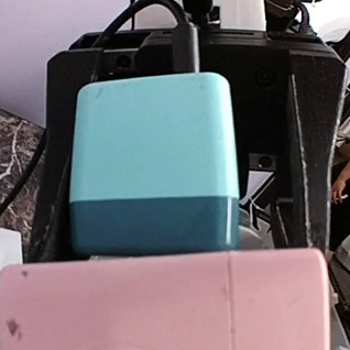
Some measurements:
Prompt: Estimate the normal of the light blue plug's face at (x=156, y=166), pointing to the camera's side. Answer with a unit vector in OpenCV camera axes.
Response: x=-0.14, y=-0.30, z=-0.94

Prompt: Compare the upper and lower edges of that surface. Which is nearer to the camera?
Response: the lower edge

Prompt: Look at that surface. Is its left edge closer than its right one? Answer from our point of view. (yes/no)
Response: no

